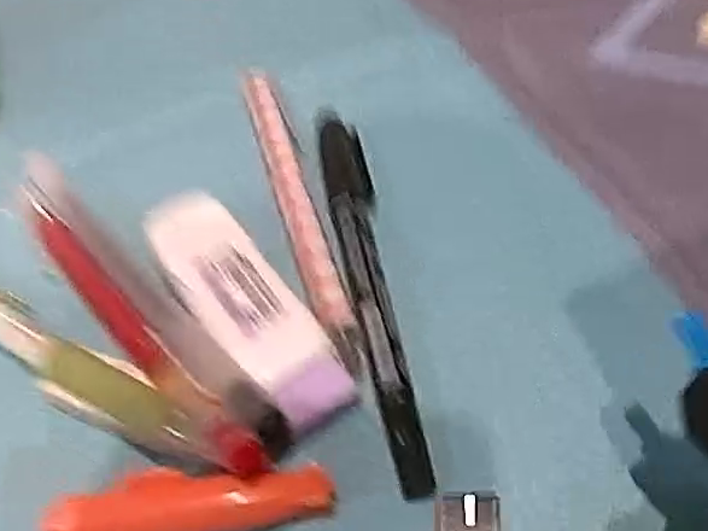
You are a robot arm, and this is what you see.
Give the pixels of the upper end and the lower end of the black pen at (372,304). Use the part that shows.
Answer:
(328,108) and (420,499)
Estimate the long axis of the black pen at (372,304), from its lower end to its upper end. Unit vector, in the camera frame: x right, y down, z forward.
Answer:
[-0.16, -0.73, 0.67]
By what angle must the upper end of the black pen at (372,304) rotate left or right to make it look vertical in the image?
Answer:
Turn it 13° right.
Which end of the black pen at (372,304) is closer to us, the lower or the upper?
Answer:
The lower end.
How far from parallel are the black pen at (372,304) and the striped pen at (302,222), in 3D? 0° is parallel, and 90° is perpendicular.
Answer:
7°.
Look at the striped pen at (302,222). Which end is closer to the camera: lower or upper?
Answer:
The lower end.
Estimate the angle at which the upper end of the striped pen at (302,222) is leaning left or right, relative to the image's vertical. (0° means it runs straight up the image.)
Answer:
19° left.
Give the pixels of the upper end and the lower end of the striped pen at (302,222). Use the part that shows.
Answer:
(251,70) and (356,374)
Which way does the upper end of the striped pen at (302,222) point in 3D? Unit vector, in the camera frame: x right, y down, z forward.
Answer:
[-0.28, -0.70, 0.65]
